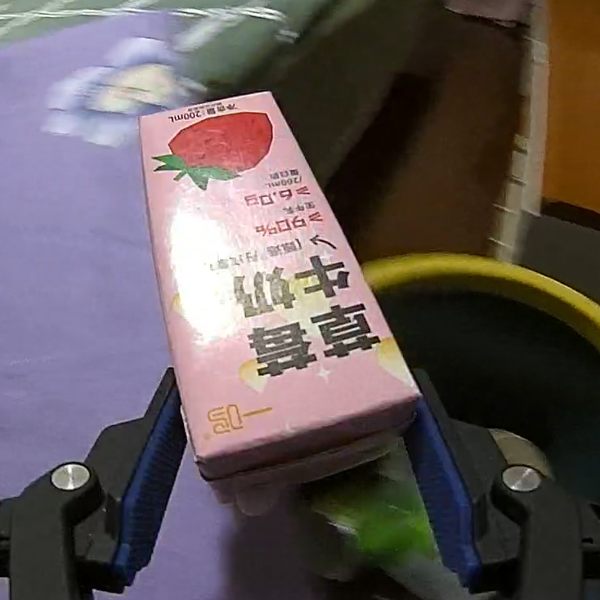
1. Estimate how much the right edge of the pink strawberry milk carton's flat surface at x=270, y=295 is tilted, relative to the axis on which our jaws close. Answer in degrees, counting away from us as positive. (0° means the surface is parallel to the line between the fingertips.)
-1
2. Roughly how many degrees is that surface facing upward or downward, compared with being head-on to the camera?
35 degrees up
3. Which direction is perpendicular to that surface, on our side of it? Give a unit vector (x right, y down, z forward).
x=-0.01, y=-0.56, z=-0.83
